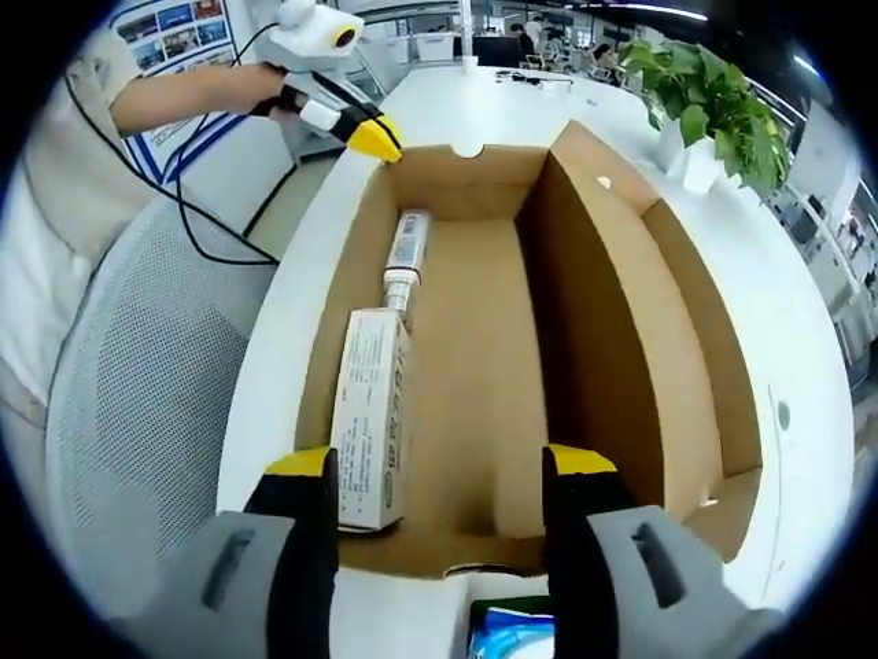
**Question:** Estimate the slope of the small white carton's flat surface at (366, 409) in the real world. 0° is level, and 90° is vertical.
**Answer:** 2 deg

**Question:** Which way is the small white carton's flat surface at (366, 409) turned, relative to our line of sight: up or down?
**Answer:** up

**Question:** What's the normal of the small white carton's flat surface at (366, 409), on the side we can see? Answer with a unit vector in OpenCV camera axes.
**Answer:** x=-0.04, y=-0.51, z=-0.86

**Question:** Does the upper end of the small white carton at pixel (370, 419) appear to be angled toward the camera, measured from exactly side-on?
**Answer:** no

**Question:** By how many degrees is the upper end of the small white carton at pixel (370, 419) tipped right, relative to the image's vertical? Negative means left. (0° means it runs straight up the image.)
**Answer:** 1

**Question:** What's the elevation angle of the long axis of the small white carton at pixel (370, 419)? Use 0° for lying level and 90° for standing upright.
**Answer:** 4 deg

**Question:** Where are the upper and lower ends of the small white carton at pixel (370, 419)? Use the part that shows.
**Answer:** (375, 308) and (373, 529)

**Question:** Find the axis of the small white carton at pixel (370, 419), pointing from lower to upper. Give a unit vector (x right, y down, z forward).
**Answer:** x=-0.05, y=-0.89, z=0.46

